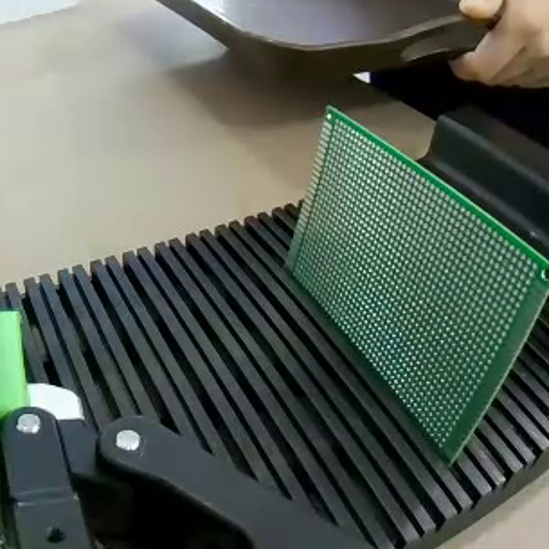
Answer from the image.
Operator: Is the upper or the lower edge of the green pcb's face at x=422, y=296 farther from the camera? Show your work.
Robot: Normal (right, down, forward): [-0.82, 0.09, -0.57]
Result: lower
